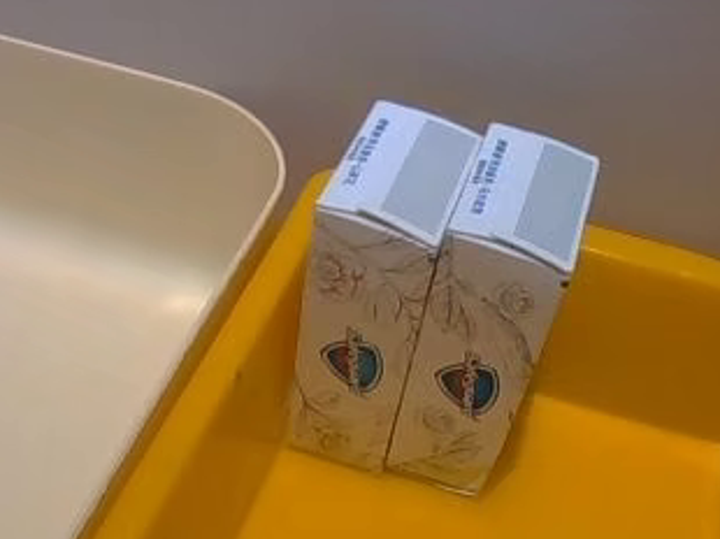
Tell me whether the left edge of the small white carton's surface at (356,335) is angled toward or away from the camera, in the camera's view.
away
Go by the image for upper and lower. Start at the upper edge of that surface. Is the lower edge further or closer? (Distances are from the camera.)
further
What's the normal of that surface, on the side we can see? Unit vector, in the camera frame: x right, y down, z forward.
[-0.30, 0.55, -0.78]
